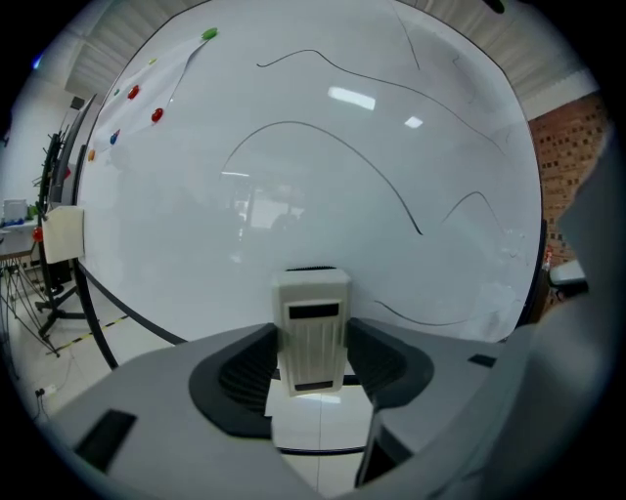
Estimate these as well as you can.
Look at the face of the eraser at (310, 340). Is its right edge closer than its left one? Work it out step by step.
Normal (right, down, forward): x=0.13, y=0.08, z=-0.99
Result: No.

